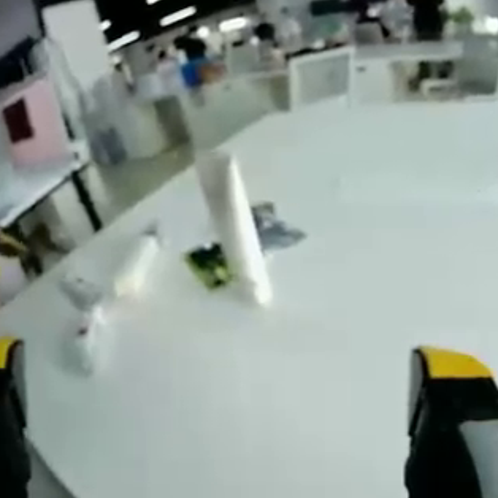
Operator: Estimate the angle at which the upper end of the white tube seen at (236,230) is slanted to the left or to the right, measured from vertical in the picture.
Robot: to the left by 18 degrees
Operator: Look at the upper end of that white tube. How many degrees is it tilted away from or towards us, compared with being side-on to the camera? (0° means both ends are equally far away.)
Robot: towards us by 30 degrees
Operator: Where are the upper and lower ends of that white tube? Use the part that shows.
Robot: (210,153) and (261,307)
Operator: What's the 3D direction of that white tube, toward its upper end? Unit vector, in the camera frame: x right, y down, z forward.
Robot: [-0.26, -0.81, -0.53]
